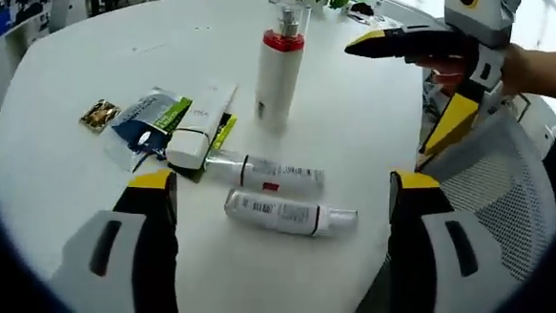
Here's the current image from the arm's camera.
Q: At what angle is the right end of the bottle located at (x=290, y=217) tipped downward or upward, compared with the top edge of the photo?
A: 10° downward
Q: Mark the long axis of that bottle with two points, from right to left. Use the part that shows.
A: (x=356, y=224) and (x=225, y=201)
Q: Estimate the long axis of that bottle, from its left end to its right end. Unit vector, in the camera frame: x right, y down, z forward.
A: x=0.97, y=0.24, z=0.03
